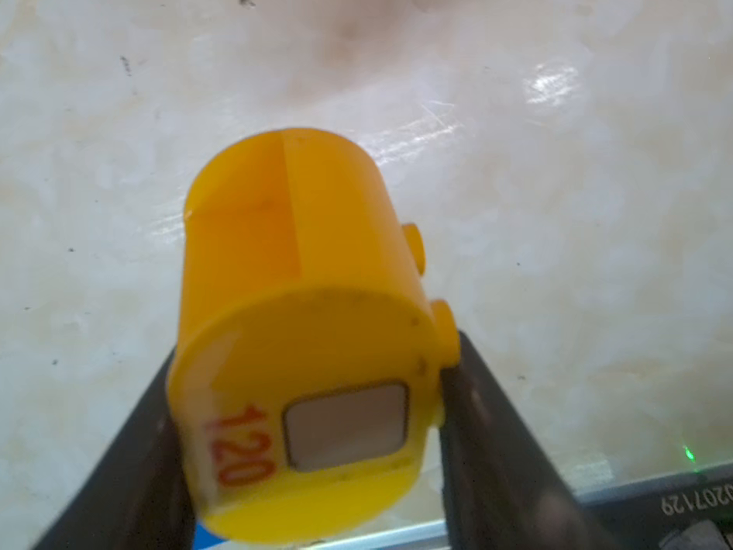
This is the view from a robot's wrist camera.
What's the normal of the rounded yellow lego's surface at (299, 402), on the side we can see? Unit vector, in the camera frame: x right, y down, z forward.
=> [0.21, 0.67, -0.71]
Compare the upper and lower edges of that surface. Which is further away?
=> lower
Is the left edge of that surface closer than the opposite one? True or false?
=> true
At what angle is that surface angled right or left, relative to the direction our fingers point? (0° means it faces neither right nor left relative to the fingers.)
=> 7 deg right
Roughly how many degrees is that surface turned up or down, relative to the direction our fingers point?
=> 4 deg up
